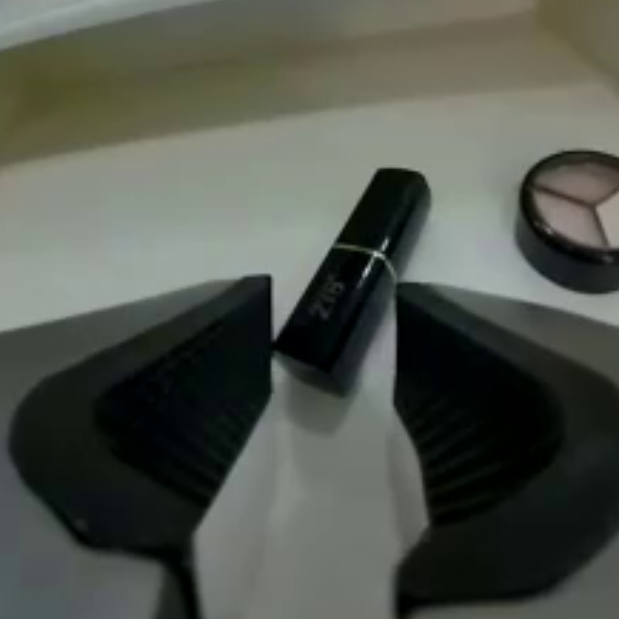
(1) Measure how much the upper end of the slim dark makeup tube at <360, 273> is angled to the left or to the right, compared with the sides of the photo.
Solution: 26° right
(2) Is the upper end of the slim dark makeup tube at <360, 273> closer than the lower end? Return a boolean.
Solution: false
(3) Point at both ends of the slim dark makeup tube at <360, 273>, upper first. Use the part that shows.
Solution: <409, 170> and <305, 380>
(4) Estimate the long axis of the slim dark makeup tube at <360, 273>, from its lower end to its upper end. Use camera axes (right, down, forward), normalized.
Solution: x=0.47, y=-0.84, z=0.27
